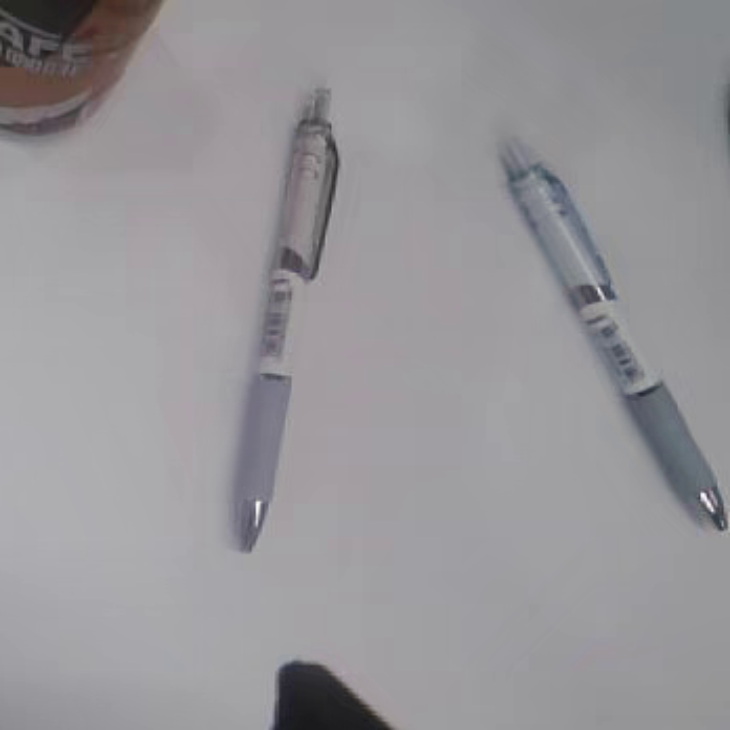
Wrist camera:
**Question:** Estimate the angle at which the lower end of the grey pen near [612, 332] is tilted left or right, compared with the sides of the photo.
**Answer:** 28° right

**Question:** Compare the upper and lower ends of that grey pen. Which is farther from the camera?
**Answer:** The lower end

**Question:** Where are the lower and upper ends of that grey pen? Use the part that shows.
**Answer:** [718, 532] and [511, 140]

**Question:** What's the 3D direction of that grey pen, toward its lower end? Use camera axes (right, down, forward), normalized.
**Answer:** [0.47, 0.88, 0.10]

